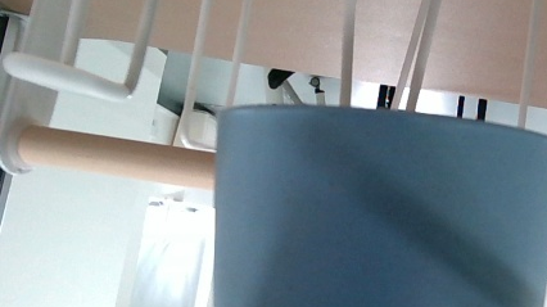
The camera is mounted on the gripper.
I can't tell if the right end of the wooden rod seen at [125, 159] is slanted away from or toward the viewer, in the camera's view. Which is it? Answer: Toward
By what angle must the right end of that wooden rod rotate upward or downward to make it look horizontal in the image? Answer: Turn it 9° up
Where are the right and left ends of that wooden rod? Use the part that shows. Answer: [215, 173] and [18, 142]
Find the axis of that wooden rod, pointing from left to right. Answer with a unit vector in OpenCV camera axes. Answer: [0.95, 0.14, -0.26]
